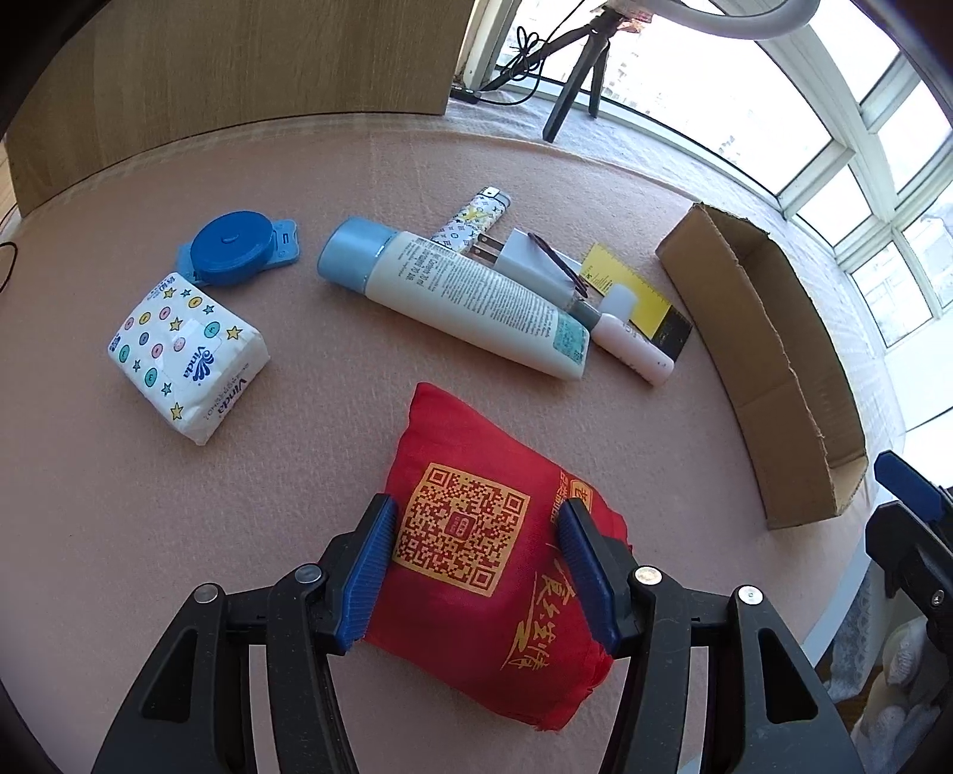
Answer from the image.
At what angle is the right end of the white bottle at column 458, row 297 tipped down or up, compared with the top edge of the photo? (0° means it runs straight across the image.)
down by 25 degrees

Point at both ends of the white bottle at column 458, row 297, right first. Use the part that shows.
column 588, row 363 and column 326, row 241

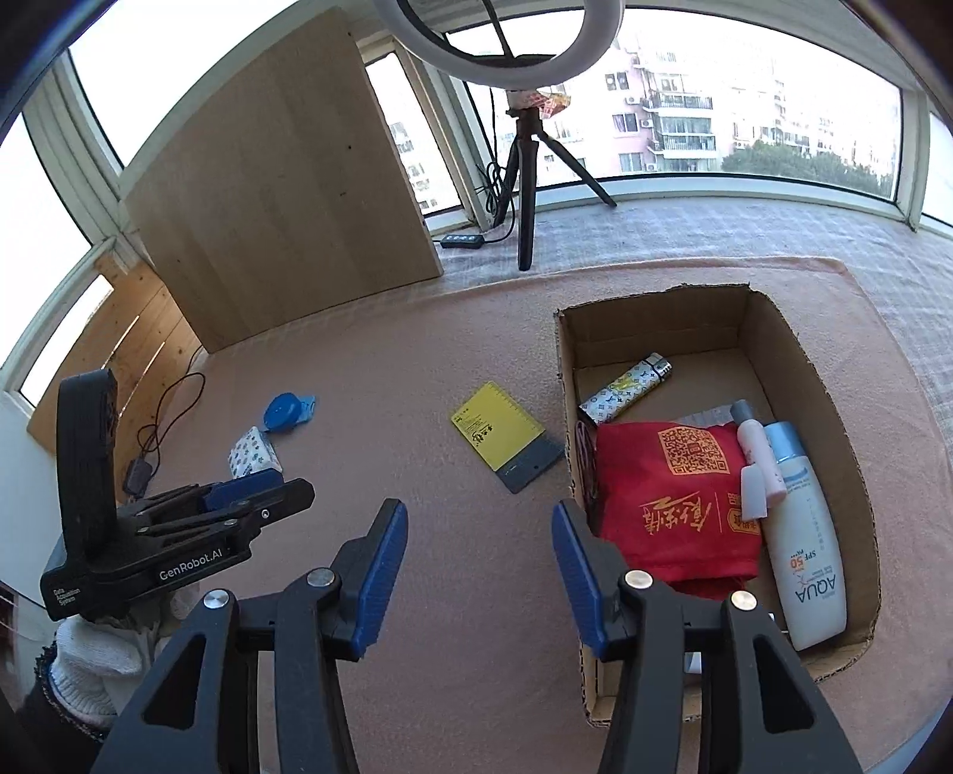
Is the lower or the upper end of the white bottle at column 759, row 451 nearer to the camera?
the lower end

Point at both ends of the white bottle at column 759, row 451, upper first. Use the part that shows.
column 735, row 402 and column 781, row 501

